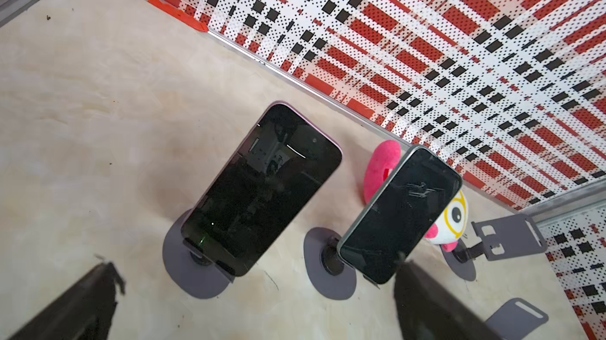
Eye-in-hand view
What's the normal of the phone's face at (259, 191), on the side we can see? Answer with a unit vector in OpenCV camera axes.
x=0.06, y=0.42, z=-0.91
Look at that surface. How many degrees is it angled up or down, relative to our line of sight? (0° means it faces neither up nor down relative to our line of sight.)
29 deg down
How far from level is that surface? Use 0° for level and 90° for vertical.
63 deg
